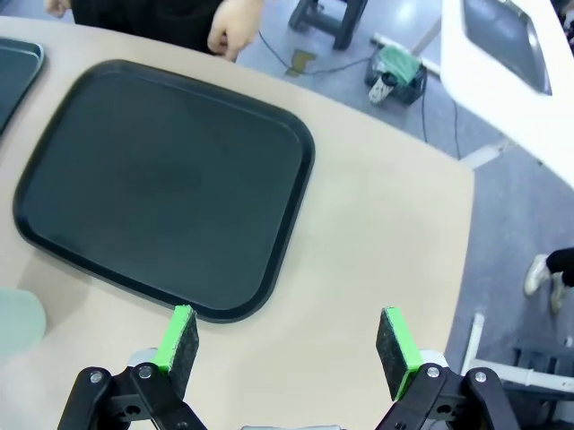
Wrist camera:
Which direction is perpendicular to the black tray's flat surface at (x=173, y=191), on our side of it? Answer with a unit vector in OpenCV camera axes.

[0.20, -0.22, -0.95]

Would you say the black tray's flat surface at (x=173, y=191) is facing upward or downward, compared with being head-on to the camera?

Up

